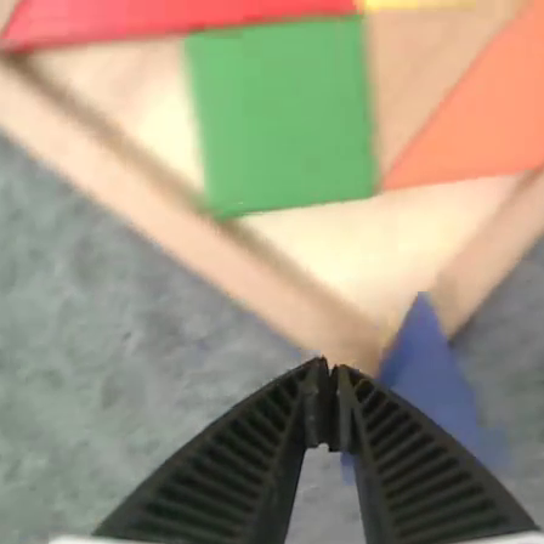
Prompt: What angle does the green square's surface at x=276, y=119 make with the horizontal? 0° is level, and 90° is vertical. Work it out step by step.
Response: Normal (right, down, forward): (-0.10, 0.23, -0.97)
Up: (-0.11, 0.26, -0.96)
Result: 2 deg

